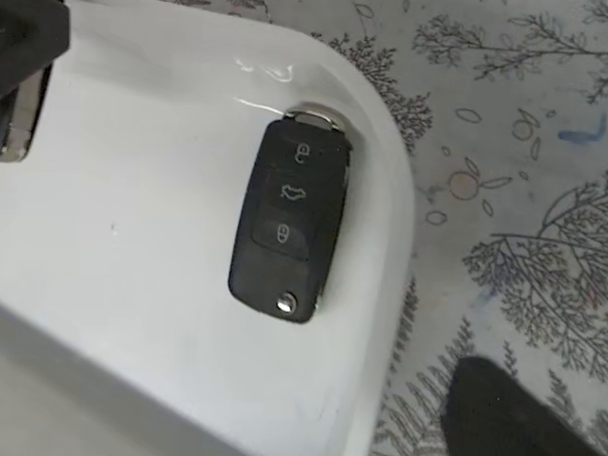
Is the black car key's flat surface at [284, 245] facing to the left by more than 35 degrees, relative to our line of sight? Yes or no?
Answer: No.
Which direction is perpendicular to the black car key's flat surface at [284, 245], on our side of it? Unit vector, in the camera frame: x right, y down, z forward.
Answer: x=-0.25, y=-0.03, z=-0.97
